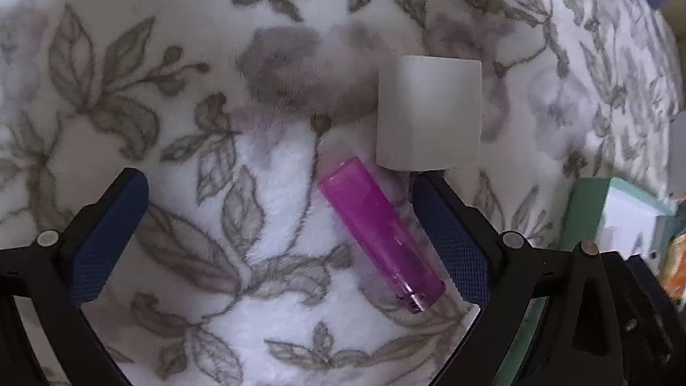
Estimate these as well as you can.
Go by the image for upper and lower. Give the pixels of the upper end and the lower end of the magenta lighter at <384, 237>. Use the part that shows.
<335, 168> and <433, 304>
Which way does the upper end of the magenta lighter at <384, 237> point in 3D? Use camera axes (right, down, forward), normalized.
[-0.56, -0.78, -0.28]
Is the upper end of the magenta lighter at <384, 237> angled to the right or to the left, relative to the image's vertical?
Left.
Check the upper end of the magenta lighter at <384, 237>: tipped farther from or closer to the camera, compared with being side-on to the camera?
Closer.
